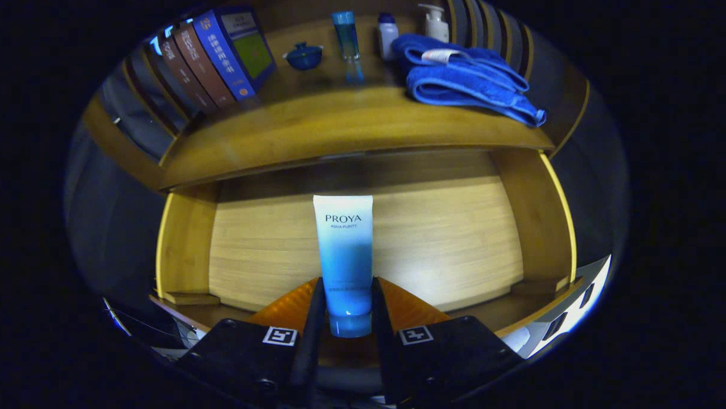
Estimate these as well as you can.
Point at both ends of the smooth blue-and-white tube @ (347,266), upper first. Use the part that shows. (341,194) and (353,337)
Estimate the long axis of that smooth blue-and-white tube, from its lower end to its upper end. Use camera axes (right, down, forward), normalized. (-0.07, -0.99, 0.08)
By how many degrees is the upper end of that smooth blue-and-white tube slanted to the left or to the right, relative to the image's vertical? 5° left
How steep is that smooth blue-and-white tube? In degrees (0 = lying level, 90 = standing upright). 15°
